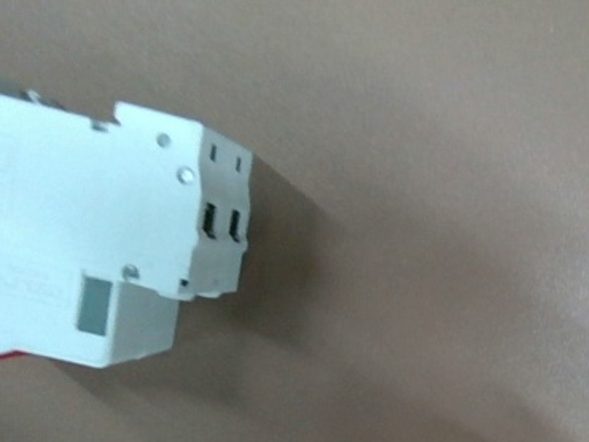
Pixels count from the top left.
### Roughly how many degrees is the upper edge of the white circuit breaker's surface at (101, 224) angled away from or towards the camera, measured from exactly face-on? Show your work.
Normal (right, down, forward): x=-0.25, y=-0.06, z=-0.97
Result: away by 2 degrees

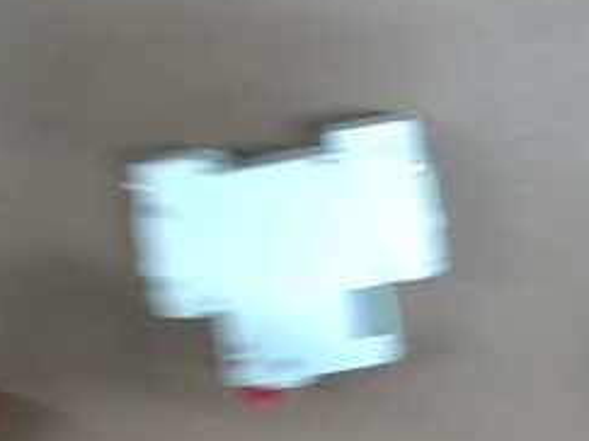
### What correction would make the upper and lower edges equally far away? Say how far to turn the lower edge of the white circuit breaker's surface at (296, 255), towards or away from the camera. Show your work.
Normal (right, down, forward): x=-0.02, y=0.16, z=-0.99
Result: turn it towards the camera by 11 degrees

